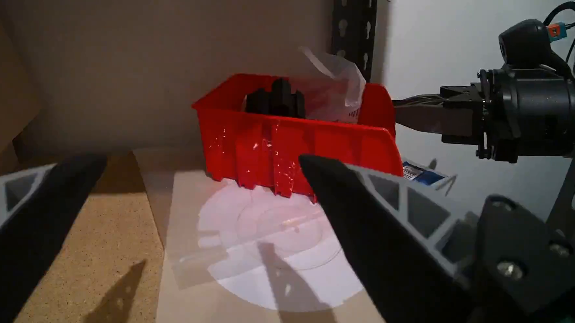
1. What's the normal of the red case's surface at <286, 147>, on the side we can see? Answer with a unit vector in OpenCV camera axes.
x=-0.21, y=0.62, z=-0.75
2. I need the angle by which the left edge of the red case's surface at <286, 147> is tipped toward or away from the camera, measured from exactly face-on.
15 degrees away
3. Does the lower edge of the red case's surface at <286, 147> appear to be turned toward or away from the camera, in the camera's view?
away
